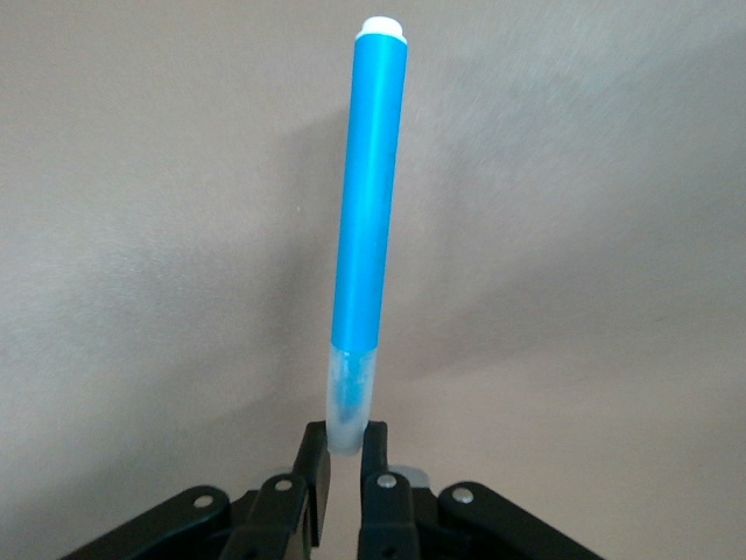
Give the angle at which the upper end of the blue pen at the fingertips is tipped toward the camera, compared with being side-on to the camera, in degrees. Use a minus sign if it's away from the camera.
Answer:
13
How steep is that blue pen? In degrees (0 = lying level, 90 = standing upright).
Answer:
5 degrees
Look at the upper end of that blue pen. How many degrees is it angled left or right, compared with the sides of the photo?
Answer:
right by 5 degrees
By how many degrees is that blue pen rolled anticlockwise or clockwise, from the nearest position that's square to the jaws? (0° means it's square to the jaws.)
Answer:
clockwise by 6 degrees
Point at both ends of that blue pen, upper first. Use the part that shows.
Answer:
(383,17) and (344,454)
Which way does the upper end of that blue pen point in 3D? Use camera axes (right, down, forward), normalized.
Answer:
[0.09, -0.96, -0.25]
